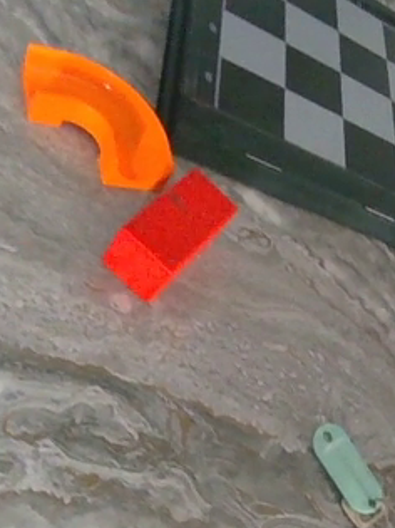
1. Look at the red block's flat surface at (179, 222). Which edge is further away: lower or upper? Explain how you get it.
Normal (right, down, forward): [0.44, -0.49, -0.76]
Result: upper
